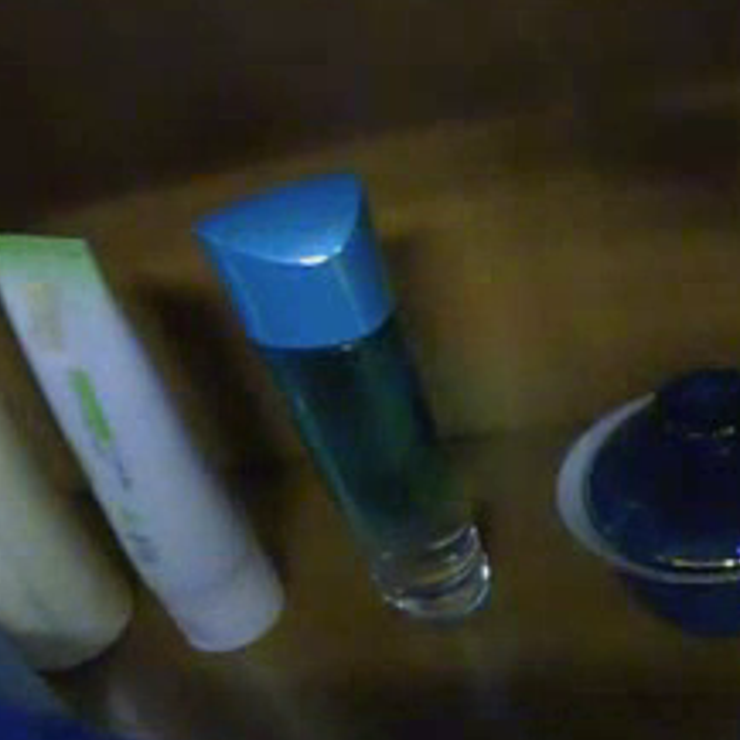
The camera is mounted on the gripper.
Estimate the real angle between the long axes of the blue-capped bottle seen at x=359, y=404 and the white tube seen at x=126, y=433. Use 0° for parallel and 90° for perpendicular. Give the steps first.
Ends: upper x=270, y=189; lower x=456, y=617
Axis, lower to upper (right, down, forward): [-0.29, -0.78, -0.55]
Other ends: upper x=17, y=221; lower x=251, y=640
Other axis, lower to upper: [-0.30, -0.84, -0.44]
Result: 7°
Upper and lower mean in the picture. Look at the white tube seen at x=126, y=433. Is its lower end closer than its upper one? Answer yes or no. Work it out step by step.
Ends: lower x=251, y=640; upper x=17, y=221
Axis, upper to lower (right, down, forward): [0.30, 0.84, 0.44]
Result: no
